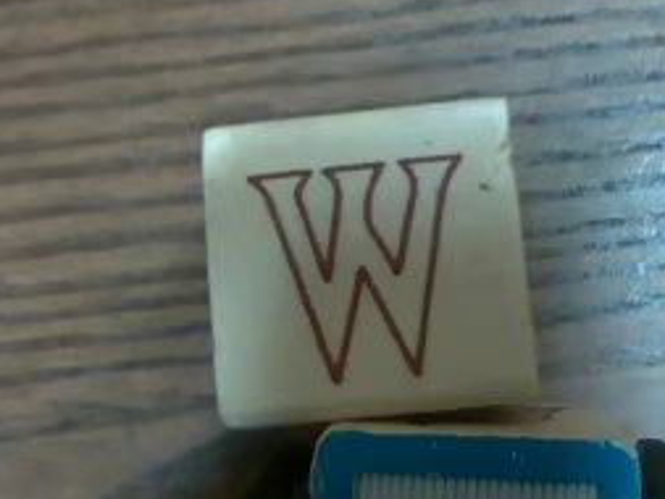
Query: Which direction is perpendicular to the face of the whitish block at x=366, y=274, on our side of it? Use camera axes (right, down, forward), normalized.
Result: (-0.18, -0.06, -0.98)
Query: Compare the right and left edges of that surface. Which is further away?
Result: Left
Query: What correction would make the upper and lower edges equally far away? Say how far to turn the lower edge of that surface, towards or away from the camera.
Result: Turn it 2° away from the camera
